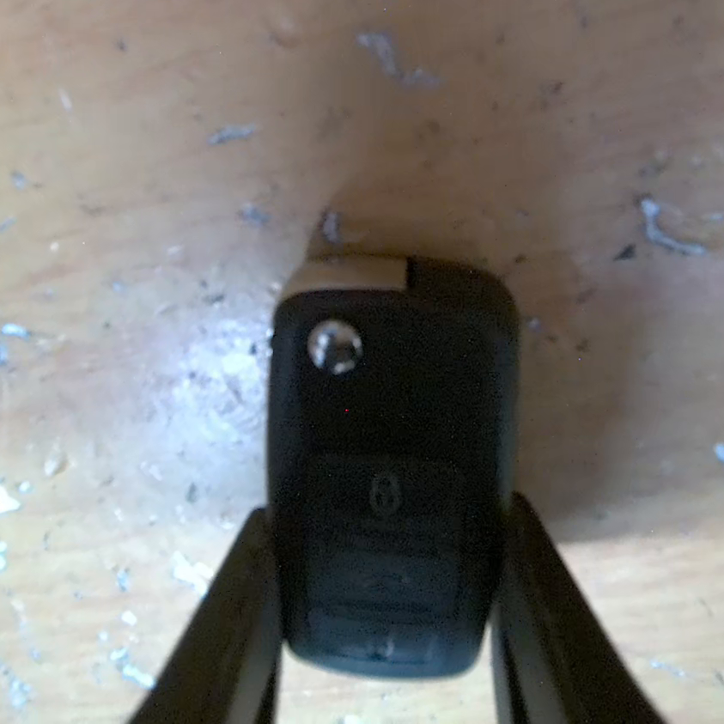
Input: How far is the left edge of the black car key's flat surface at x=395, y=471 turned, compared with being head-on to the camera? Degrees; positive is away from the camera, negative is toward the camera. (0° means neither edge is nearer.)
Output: 2
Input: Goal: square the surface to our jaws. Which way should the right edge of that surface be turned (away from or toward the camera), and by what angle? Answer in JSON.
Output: {"turn": "away", "degrees": 4}
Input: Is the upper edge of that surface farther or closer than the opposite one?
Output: closer
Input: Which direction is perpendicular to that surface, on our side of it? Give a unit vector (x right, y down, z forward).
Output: [-0.08, 0.42, -0.90]
